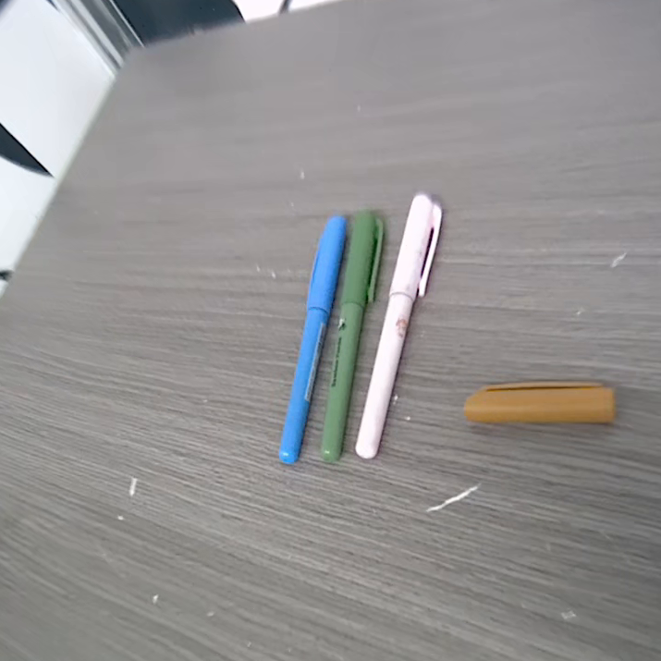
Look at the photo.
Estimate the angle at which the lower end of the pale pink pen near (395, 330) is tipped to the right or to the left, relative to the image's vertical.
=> left by 15°
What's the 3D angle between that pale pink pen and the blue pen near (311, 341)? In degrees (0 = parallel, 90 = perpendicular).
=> 6°
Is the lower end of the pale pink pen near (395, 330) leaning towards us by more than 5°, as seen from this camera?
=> yes
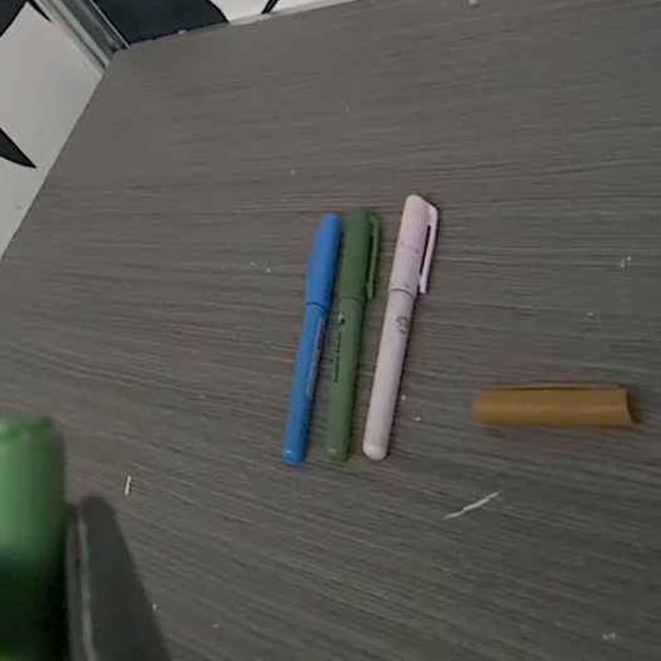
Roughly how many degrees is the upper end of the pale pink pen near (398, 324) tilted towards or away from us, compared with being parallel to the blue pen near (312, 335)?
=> towards by 2°
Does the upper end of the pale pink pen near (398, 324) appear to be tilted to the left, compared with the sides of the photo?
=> no
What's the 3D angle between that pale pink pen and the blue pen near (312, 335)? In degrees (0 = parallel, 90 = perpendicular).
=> 5°
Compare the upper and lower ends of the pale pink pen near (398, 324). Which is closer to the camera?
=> lower
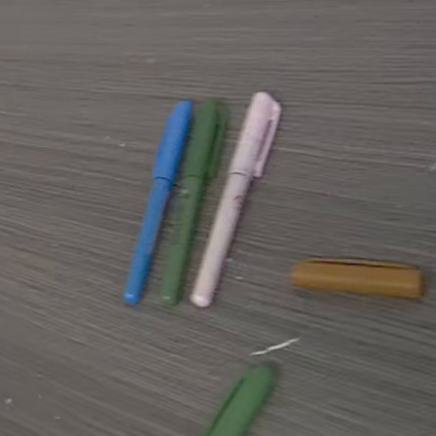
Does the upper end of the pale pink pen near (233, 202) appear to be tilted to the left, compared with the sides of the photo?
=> no
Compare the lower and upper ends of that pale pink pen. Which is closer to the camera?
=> lower
